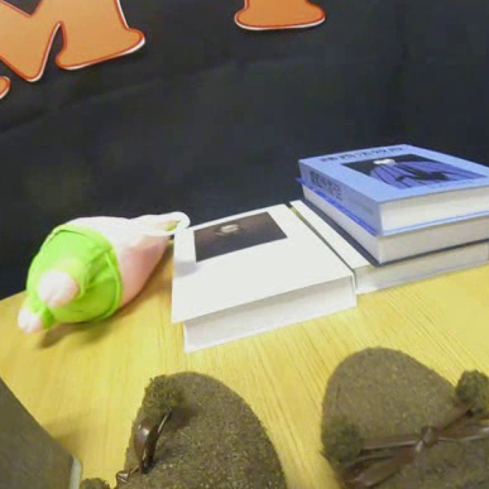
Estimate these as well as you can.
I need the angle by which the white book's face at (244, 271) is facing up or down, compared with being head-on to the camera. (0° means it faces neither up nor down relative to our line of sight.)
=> Up by 63 deg.
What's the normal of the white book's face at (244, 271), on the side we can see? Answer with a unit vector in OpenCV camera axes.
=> [-0.25, -0.89, -0.38]
